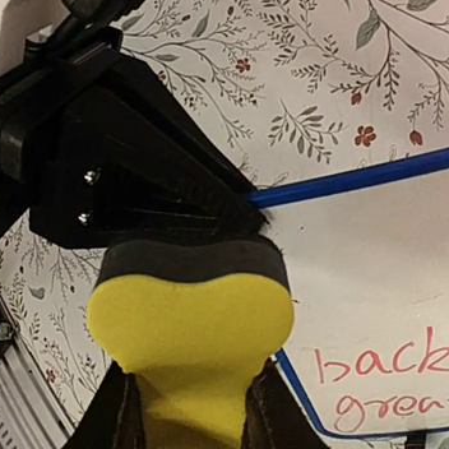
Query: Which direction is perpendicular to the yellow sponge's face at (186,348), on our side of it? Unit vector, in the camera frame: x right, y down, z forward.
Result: [0.06, 0.41, -0.91]
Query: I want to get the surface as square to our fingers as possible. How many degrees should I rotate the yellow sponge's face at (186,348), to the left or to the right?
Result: turn it right by 1°
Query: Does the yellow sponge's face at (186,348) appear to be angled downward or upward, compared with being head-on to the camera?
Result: down
